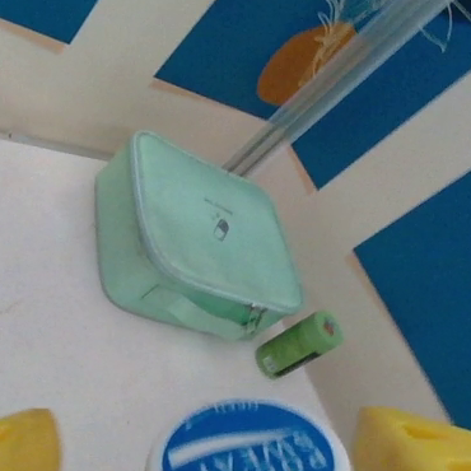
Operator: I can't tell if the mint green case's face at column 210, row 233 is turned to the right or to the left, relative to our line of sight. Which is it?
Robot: to the right
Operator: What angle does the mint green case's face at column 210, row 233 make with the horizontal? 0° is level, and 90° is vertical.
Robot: 1 degree
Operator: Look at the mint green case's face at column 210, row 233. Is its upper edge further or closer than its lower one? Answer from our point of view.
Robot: further
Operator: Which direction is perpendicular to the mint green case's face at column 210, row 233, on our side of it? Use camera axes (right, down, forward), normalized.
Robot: x=0.67, y=-0.54, z=-0.51
